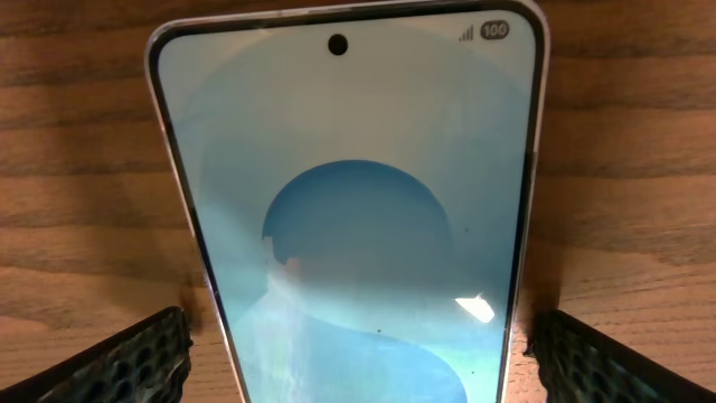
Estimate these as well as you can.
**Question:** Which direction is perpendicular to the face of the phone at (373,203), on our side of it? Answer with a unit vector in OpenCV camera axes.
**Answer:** [-0.04, 0.37, -0.93]

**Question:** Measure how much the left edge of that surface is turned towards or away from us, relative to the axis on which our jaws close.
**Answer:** away from us by 2 deg

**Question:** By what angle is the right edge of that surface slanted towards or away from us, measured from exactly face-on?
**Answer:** 0 deg

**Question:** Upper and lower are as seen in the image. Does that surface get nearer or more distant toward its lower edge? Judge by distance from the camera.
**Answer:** more distant

